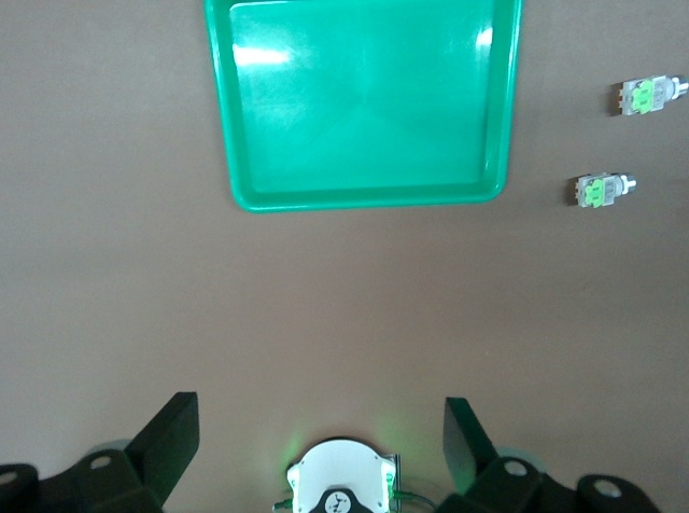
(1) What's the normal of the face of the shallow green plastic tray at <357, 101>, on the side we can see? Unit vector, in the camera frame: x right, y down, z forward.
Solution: (0.00, 0.38, -0.92)
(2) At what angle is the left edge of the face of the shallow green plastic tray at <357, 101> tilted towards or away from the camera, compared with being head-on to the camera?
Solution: 2 degrees towards the camera
